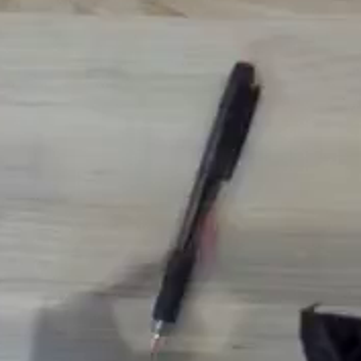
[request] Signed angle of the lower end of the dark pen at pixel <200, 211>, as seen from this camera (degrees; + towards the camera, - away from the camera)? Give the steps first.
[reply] Ends: lower <149, 353>; upper <252, 65>
Axis, upper to lower (right, down, forward): x=-0.33, y=0.93, z=-0.16
Result: 7
